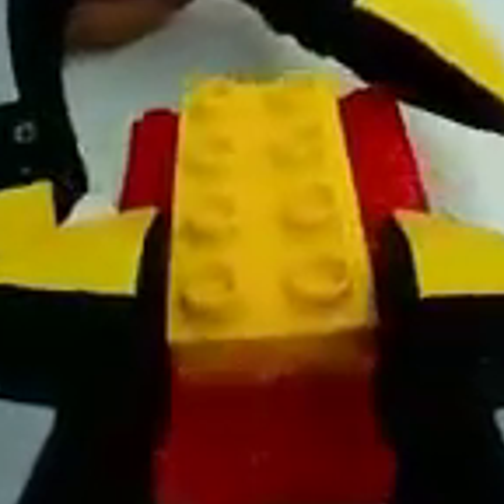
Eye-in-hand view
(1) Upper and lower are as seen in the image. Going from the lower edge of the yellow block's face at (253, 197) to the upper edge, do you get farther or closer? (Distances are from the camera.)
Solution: farther
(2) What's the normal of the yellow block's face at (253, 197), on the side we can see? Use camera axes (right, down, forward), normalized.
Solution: [-0.10, -0.67, -0.74]
